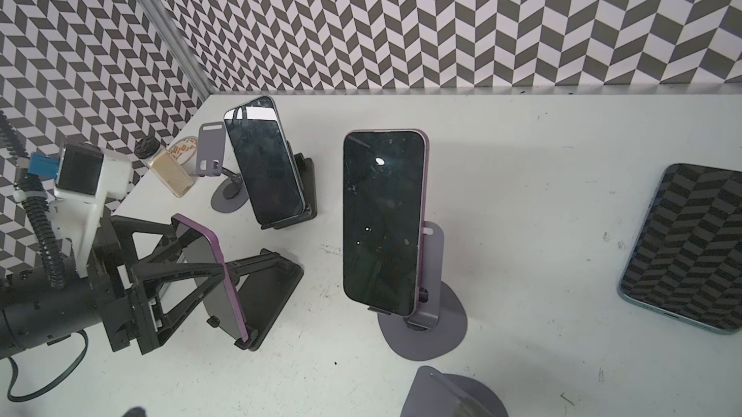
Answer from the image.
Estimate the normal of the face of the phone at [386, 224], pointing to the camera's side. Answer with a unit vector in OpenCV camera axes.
x=-0.46, y=0.22, z=-0.86
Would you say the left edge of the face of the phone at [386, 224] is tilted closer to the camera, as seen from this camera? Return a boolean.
false
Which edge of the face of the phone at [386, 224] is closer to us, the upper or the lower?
the upper edge
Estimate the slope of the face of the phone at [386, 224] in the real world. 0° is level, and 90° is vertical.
52°
